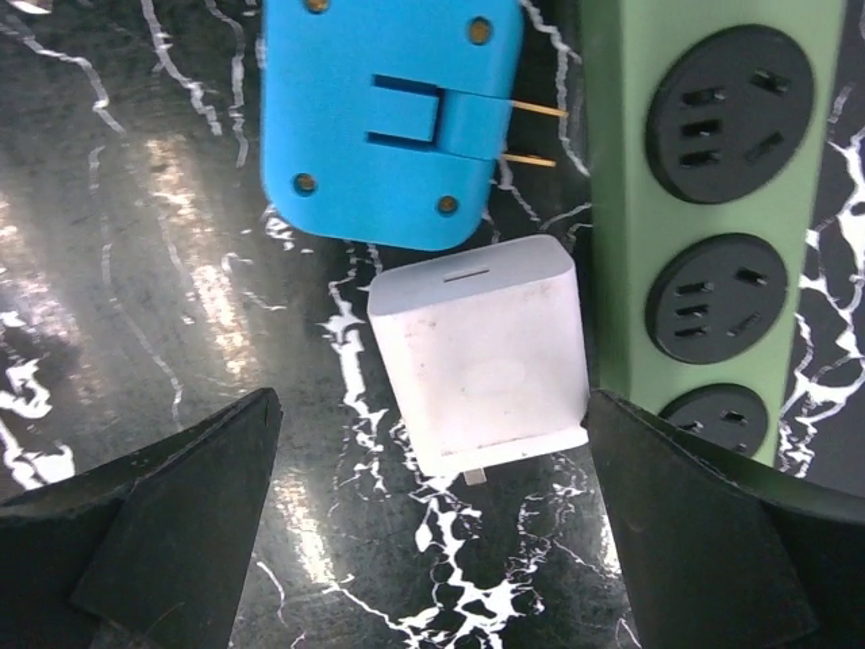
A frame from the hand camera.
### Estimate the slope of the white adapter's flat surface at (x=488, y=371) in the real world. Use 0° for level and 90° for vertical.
1 degree.

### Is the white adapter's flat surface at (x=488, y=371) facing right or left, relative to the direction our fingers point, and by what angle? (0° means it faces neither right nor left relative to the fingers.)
2 degrees right.

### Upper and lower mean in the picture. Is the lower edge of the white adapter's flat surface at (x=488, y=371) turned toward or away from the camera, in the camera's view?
Away.

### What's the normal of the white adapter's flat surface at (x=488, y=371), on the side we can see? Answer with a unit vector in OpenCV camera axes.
[0.03, 0.46, -0.89]

